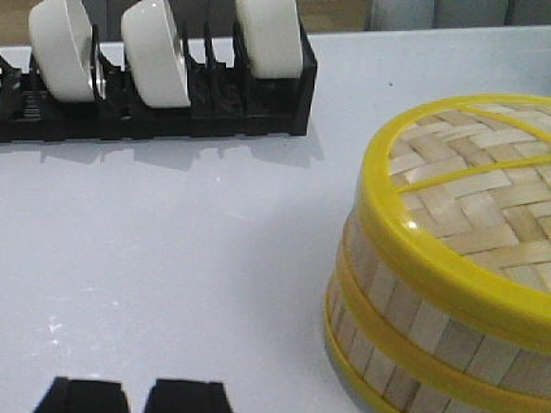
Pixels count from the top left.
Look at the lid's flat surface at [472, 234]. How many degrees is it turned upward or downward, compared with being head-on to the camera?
39° up
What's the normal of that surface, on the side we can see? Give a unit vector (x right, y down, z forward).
[-0.10, -0.66, -0.74]
